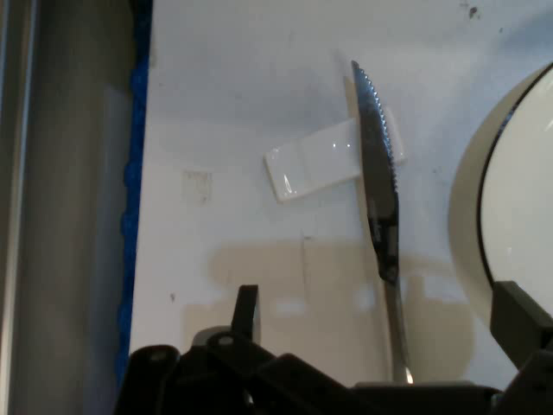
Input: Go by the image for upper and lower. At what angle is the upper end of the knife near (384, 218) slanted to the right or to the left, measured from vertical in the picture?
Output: left by 6 deg
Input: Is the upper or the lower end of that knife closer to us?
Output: upper
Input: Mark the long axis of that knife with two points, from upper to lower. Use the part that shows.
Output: (367, 59) and (402, 383)
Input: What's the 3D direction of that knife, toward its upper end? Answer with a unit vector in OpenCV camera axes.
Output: (-0.13, -0.99, -0.10)
